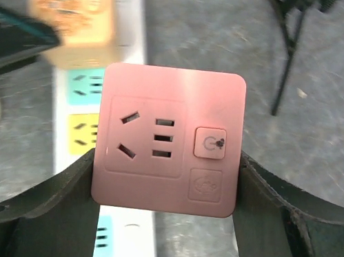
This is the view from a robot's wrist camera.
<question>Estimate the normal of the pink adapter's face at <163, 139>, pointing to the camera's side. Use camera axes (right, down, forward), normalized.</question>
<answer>(-0.02, -0.01, -1.00)</answer>
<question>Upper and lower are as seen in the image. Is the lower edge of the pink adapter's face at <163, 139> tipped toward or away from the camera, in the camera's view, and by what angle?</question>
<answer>away by 2°</answer>
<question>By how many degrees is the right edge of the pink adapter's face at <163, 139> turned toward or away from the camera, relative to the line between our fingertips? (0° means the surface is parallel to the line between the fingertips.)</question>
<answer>toward by 2°</answer>
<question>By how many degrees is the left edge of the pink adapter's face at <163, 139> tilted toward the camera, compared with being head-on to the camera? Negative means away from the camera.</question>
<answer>-3</answer>
